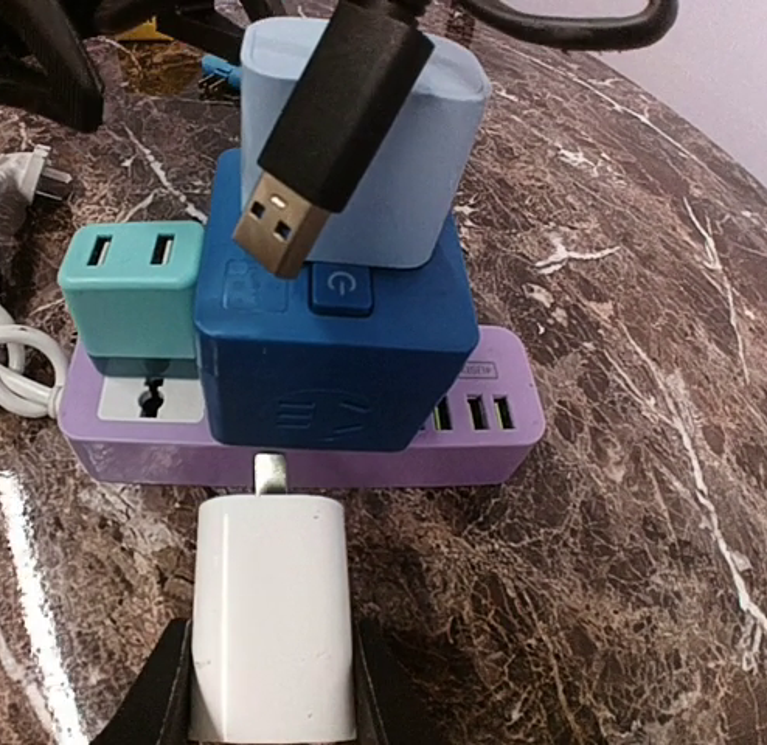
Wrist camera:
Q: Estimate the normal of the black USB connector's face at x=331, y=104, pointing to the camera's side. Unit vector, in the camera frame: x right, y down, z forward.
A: x=-0.36, y=0.23, z=-0.90
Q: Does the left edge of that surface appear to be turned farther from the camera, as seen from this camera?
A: yep
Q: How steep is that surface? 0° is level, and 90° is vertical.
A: 58 deg
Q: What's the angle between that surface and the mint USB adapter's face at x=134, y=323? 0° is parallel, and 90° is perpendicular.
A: 48 deg
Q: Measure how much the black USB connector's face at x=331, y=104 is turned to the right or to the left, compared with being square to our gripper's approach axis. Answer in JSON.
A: {"direction": "left", "degrees": 33}
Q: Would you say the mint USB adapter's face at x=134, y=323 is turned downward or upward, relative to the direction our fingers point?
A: down
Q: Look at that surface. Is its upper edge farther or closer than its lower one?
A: closer
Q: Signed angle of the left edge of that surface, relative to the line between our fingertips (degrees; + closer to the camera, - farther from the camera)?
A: -2
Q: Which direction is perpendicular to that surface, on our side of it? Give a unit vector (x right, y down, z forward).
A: x=0.08, y=0.82, z=-0.57
